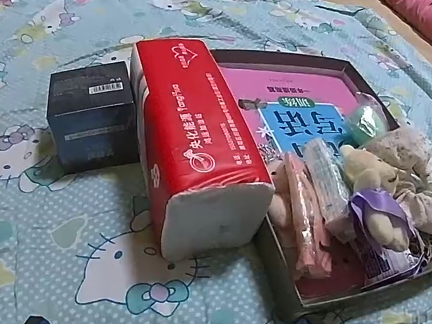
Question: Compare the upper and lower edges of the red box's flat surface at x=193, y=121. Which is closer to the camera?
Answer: lower

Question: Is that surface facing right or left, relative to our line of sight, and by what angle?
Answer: 9° right

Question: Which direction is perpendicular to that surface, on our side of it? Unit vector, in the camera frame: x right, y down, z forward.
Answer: [0.16, -0.64, -0.75]

